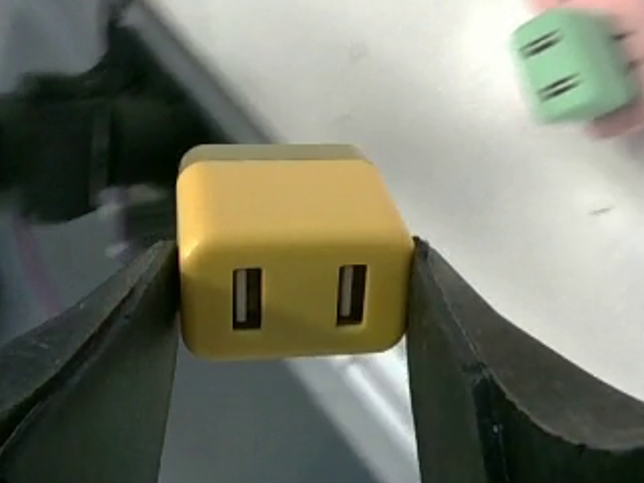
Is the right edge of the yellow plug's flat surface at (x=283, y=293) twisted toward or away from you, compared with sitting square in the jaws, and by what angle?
9° away.
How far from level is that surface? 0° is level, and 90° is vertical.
54°.
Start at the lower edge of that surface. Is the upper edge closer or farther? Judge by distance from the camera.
Closer.
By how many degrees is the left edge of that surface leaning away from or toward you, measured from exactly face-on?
8° toward.
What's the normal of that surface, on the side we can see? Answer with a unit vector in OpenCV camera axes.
x=0.15, y=0.47, z=-0.87
